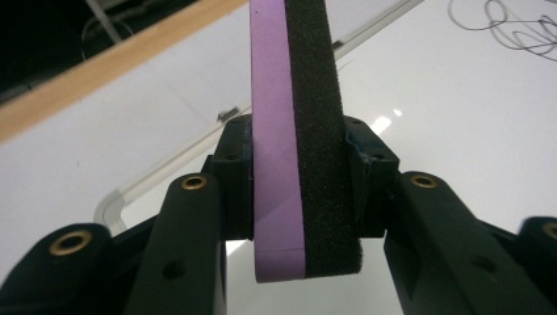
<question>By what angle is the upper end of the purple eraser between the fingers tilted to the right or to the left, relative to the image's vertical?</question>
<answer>To the left by 2°</answer>
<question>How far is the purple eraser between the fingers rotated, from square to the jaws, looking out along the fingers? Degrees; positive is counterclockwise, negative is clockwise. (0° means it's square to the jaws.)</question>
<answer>3</answer>
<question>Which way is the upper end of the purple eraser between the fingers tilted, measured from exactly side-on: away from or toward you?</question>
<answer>Away from me</answer>
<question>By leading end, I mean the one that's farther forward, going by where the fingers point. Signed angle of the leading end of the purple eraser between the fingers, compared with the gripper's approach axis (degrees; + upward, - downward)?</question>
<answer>53</answer>
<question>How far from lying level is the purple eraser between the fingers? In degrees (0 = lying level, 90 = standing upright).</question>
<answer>15°</answer>
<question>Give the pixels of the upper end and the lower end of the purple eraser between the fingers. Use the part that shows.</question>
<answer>(269, 0) and (278, 280)</answer>
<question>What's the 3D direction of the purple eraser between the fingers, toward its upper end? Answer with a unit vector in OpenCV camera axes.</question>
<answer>x=-0.04, y=-0.94, z=0.33</answer>
